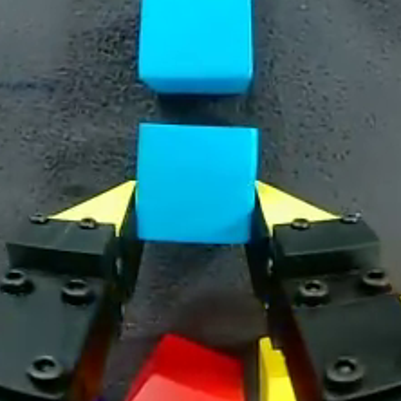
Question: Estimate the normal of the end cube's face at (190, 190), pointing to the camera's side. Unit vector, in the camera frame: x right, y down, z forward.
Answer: (-0.03, 0.18, -0.98)

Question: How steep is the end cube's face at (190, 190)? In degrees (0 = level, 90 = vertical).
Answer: 3 deg

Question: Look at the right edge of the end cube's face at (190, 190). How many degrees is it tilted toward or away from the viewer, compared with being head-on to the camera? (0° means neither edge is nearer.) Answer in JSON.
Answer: {"direction": "toward", "degrees": 3}

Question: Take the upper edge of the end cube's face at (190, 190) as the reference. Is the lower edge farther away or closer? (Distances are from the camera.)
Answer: farther away

